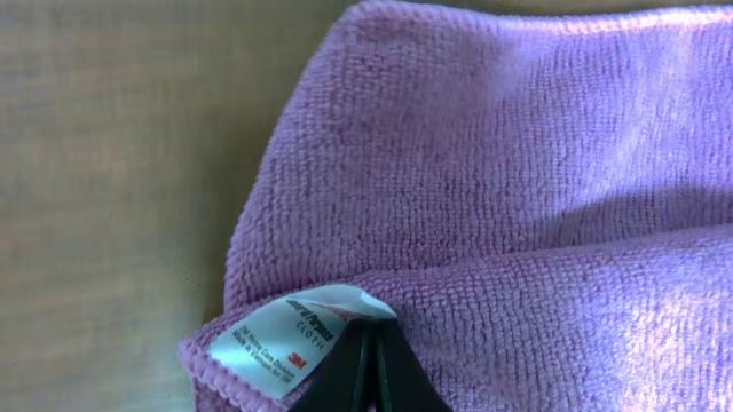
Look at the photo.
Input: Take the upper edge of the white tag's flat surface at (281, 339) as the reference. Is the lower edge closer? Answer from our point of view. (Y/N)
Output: N
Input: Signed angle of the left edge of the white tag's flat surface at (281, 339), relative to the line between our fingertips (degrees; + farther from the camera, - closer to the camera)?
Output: -3
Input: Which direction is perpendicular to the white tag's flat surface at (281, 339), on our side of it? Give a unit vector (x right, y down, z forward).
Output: x=0.05, y=0.11, z=-0.99
